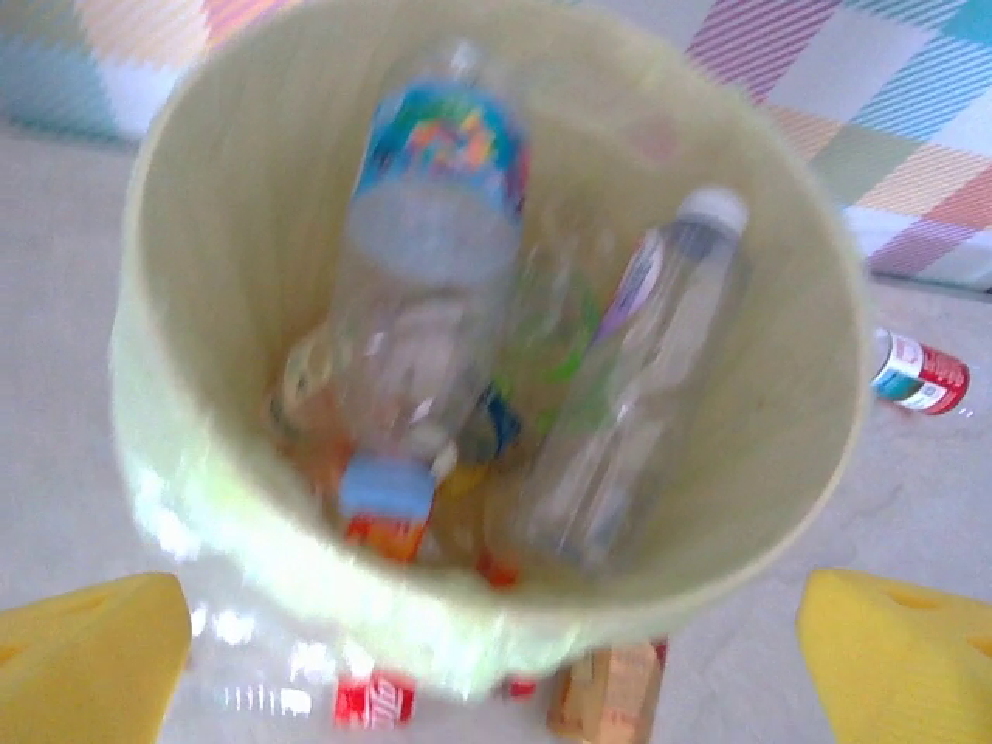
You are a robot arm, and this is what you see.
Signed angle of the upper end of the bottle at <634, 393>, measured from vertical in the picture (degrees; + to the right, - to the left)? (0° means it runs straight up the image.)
26
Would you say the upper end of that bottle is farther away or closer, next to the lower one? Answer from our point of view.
Farther away.
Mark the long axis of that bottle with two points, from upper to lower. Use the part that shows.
<730, 191> and <541, 586>
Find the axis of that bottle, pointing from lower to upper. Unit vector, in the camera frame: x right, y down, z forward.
(0.46, -0.87, 0.17)
